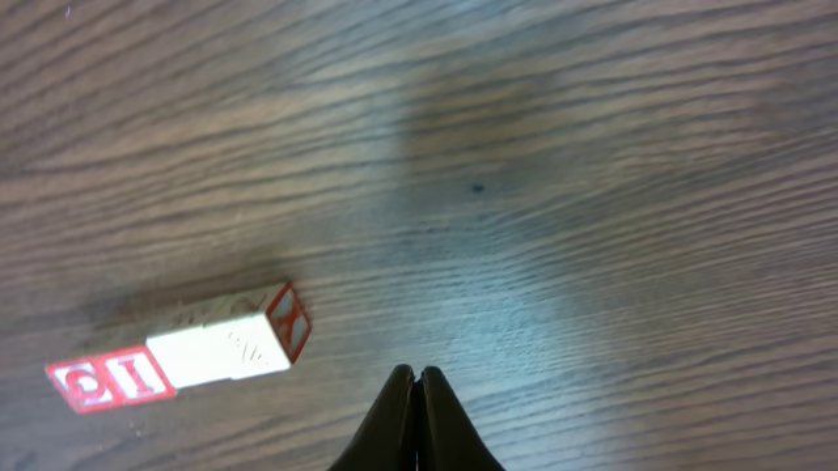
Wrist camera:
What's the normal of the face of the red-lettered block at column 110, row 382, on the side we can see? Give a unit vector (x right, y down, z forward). [-0.09, 0.39, -0.92]
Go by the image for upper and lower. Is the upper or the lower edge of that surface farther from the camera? Lower
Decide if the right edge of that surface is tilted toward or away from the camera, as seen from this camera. Toward
